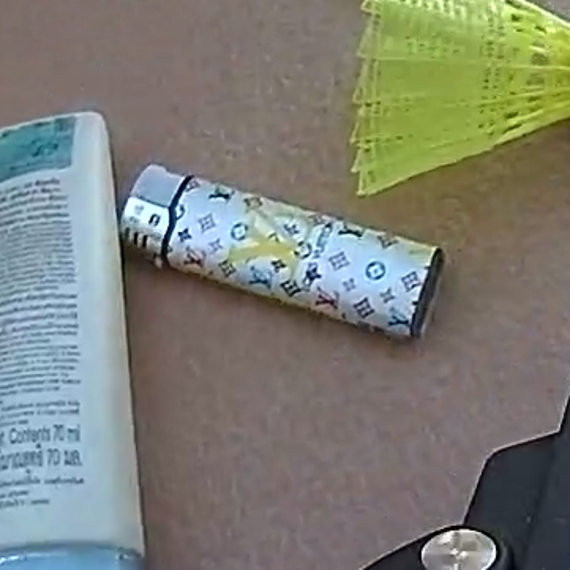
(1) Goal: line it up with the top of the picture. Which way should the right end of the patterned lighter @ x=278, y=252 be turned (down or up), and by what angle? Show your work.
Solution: Ends: right x=432, y=304; left x=126, y=195
Result: Turn it 20° up.
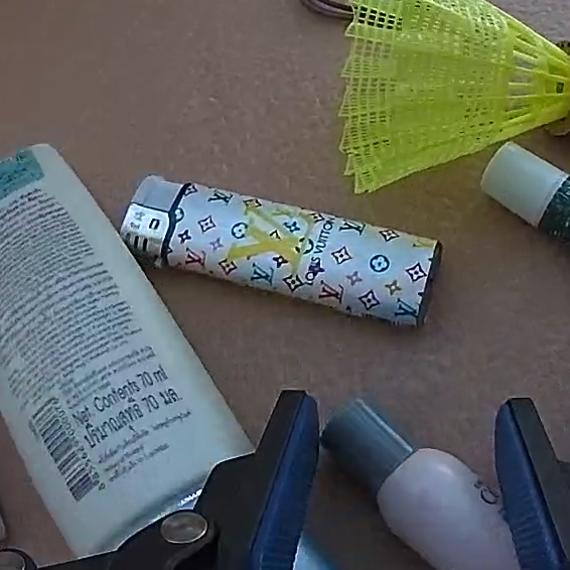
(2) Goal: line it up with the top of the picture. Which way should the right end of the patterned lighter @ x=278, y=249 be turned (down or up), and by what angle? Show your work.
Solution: Ends: right x=432, y=288; left x=125, y=209
Result: Turn it 14° up.
